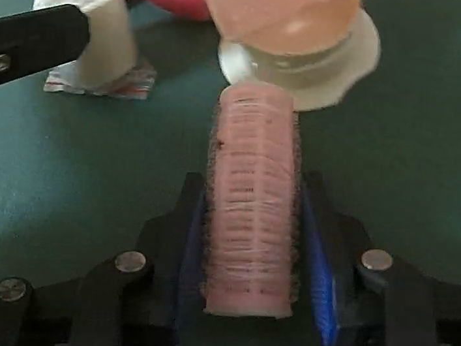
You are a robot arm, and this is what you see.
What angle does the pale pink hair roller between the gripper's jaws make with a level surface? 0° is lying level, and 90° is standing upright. 2°
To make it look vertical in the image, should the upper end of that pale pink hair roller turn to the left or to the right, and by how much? turn it 2° left
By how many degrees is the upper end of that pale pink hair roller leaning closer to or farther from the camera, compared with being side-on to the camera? 19° farther
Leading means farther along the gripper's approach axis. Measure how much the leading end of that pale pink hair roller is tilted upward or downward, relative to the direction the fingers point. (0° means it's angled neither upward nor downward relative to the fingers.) 41° up
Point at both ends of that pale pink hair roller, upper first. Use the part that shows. (256, 81) and (249, 318)
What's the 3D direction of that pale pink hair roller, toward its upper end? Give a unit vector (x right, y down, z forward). (0.05, -0.93, 0.36)
